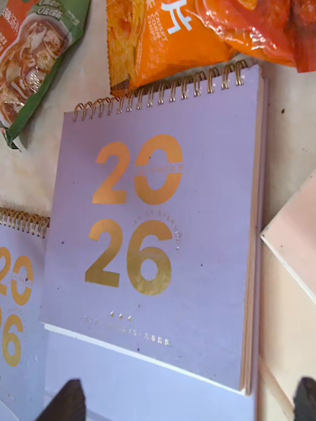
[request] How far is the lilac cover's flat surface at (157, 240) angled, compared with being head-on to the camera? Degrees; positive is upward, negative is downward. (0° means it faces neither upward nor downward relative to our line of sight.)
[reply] 5
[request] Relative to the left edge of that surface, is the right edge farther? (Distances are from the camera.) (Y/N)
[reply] N
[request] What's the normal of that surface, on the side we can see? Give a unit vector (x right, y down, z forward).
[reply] [-0.64, -0.13, -0.76]
